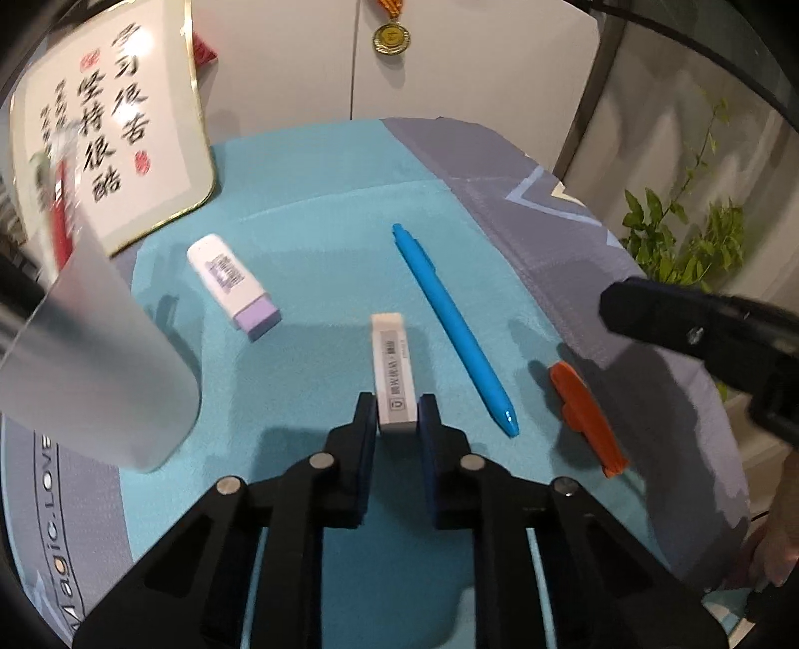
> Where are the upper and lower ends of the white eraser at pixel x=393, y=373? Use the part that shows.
x=386, y=312 and x=400, y=434
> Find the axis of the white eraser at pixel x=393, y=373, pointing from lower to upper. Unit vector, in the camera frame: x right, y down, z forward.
(-0.11, -0.83, 0.54)
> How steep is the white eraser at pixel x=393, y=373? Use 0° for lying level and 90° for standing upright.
0°
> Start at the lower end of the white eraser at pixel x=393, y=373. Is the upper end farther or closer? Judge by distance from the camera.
farther
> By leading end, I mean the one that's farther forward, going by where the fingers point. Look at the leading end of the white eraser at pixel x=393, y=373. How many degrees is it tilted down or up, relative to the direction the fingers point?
42° up
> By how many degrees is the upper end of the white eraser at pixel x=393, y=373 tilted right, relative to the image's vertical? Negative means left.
-7
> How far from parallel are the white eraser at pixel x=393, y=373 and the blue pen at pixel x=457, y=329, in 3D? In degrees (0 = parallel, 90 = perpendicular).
15°
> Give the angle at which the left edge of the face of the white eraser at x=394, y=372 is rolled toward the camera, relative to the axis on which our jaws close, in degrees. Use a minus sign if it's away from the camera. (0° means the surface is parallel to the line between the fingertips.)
0
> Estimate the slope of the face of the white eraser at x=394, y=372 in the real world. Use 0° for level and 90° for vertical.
5°
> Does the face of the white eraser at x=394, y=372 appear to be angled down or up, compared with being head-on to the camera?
up
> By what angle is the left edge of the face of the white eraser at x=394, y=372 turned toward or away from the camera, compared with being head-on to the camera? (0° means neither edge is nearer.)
0°
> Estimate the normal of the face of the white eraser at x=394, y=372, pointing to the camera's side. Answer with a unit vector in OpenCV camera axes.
(0.01, -0.55, -0.84)
